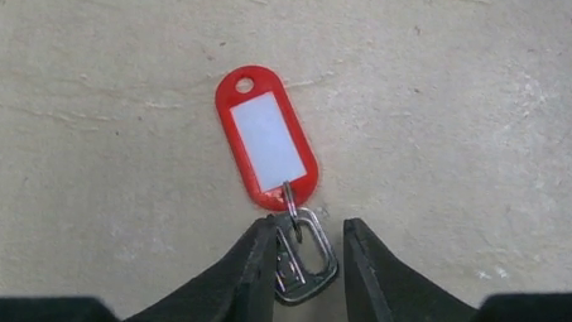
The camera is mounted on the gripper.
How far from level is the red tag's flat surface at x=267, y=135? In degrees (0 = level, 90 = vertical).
2 deg.
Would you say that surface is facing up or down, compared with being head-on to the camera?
Up.
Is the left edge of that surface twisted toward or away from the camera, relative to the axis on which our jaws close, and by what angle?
Away from the camera by 4 deg.
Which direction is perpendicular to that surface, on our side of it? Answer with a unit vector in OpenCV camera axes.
x=-0.12, y=-0.33, z=-0.94
